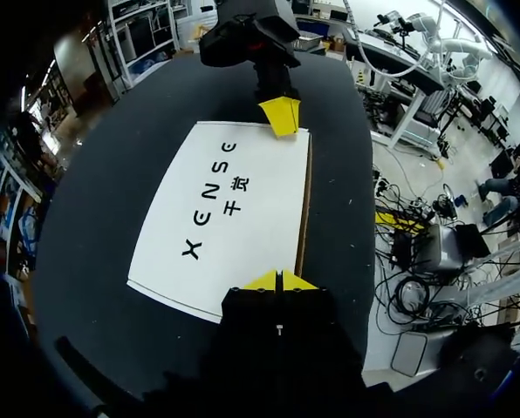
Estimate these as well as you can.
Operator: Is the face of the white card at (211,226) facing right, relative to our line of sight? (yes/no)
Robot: no
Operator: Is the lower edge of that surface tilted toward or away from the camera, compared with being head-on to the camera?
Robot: toward the camera
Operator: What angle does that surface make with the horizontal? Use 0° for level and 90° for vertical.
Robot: 1°
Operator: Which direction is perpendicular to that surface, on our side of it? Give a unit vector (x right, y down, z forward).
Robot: [-0.08, -0.44, -0.90]
